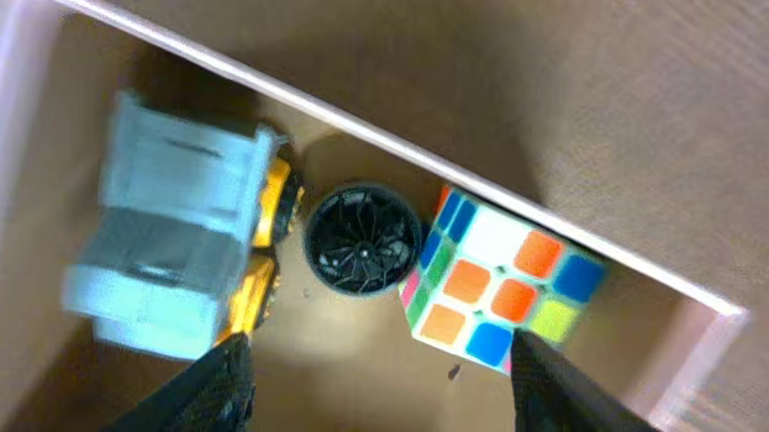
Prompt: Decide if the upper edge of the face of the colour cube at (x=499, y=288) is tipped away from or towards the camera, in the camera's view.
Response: towards the camera

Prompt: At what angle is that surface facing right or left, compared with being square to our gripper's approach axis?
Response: right by 1 degree

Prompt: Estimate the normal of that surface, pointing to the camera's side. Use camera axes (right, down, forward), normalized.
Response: (0.04, 0.21, -0.98)

